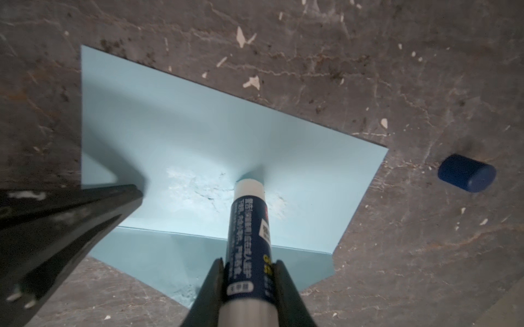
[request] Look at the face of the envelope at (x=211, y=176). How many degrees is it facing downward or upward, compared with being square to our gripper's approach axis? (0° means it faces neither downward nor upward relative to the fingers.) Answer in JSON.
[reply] {"direction": "up", "degrees": 5}
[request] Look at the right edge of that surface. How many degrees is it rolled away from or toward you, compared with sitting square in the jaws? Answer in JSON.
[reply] {"direction": "away", "degrees": 9}
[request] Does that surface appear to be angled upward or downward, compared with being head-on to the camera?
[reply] Down
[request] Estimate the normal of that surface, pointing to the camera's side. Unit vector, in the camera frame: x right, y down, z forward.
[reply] x=0.22, y=0.37, z=-0.90
